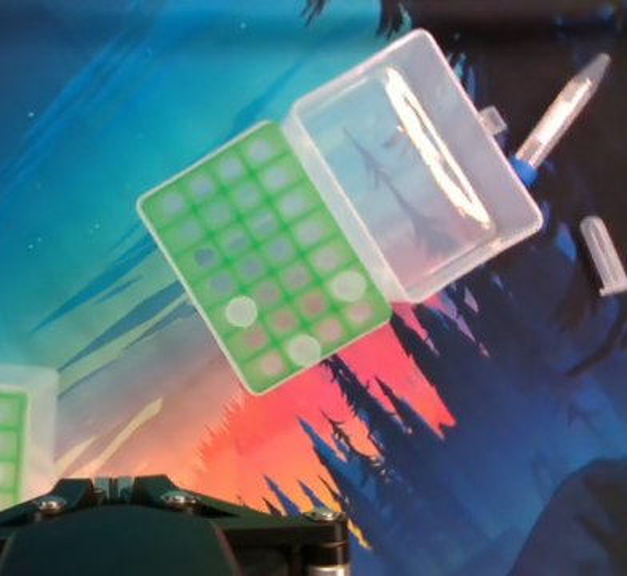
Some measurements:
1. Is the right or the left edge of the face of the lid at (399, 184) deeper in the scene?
right
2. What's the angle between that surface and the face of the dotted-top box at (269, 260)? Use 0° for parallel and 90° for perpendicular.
3 deg
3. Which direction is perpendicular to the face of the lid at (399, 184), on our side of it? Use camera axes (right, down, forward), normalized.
(0.20, 0.00, -0.98)
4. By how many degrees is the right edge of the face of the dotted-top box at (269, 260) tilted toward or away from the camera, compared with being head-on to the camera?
away by 6 deg
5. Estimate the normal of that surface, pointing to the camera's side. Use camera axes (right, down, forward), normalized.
(0.16, 0.01, -0.99)
